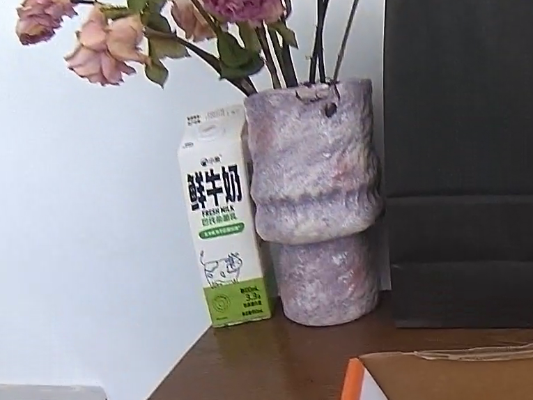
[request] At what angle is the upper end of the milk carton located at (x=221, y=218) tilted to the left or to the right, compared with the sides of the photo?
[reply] left by 11°
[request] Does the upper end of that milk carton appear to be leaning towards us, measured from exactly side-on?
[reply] yes
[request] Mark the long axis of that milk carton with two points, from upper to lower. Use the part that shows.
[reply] (x=204, y=112) and (x=245, y=324)
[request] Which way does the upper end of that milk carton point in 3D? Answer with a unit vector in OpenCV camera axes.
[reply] [-0.19, -0.97, -0.14]
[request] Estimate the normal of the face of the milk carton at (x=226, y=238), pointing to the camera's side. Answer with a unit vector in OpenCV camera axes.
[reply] [-0.17, 0.18, -0.97]
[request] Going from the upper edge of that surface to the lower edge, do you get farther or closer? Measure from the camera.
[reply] farther
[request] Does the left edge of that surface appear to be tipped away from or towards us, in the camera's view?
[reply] away
